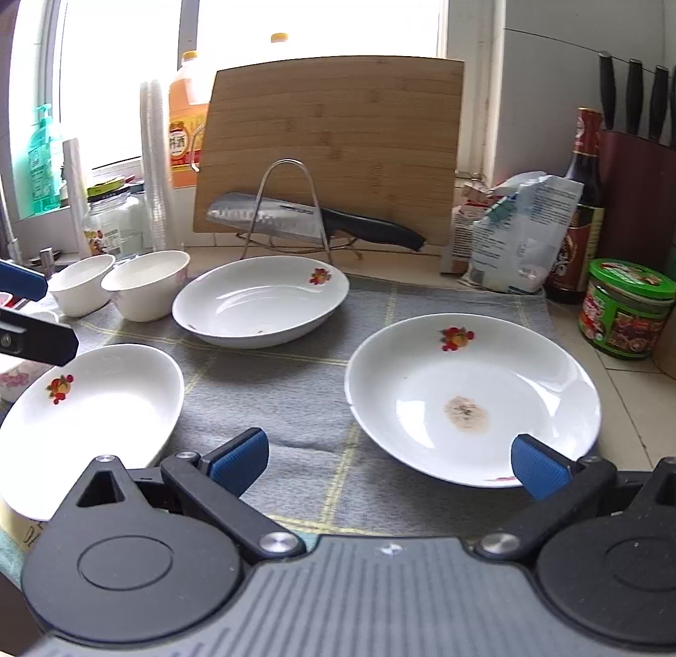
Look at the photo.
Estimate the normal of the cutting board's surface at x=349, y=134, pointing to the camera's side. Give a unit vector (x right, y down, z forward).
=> (-0.24, 0.21, -0.95)
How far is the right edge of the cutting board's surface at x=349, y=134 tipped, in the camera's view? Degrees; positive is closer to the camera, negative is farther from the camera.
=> 13
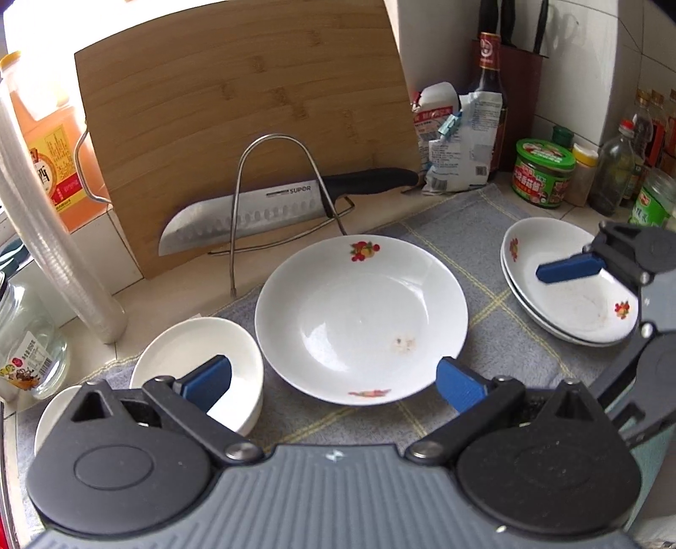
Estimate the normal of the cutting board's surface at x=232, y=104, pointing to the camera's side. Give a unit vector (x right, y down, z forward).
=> (0.48, 0.32, -0.82)
